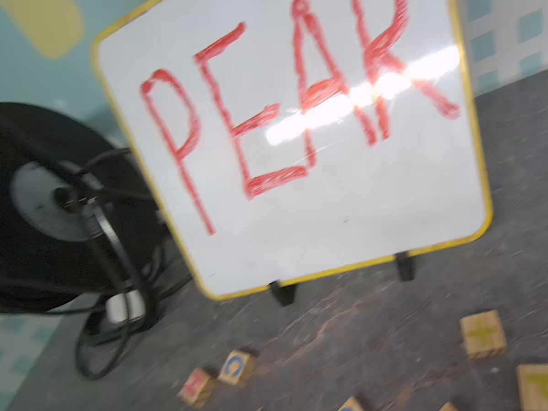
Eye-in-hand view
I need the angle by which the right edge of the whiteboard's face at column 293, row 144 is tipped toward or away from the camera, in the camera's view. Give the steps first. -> Normal (right, down, forward): (-0.49, 0.20, -0.85)
Result: toward the camera by 26°
